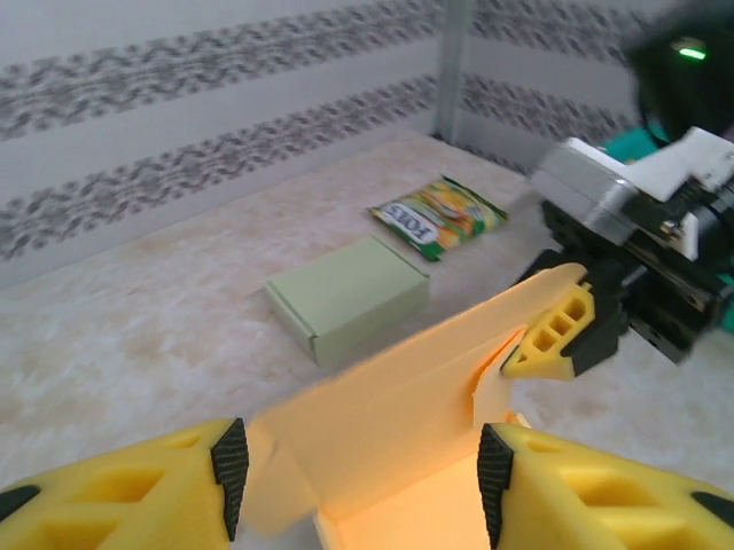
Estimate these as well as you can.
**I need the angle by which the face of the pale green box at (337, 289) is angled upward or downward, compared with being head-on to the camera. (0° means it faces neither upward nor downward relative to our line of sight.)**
up by 48°

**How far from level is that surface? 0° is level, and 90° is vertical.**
1°

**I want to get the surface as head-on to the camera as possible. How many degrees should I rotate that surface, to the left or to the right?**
turn it right by 4°

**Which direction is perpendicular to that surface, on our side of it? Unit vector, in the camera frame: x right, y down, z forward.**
[-0.01, -0.76, -0.65]

